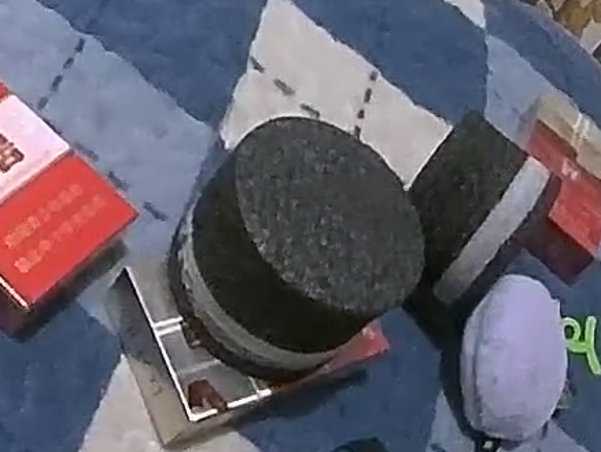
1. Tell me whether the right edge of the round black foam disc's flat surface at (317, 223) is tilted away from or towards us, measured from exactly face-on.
away
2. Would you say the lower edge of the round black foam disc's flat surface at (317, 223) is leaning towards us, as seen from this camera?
yes
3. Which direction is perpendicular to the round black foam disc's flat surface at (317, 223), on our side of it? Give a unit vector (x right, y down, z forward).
[0.48, -0.47, -0.74]
